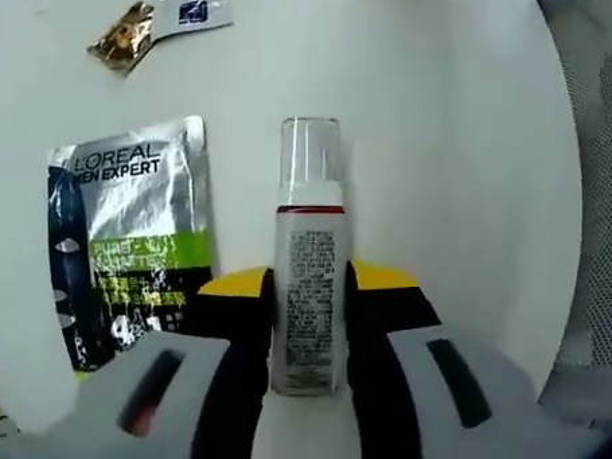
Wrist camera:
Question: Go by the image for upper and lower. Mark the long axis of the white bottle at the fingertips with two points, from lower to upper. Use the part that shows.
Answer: (307, 395) and (309, 119)

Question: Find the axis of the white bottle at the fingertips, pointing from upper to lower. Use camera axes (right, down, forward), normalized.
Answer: x=0.00, y=0.99, z=-0.13

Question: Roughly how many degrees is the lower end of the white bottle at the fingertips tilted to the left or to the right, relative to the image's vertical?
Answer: 0°

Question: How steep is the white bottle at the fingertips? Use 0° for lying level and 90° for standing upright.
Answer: 3°

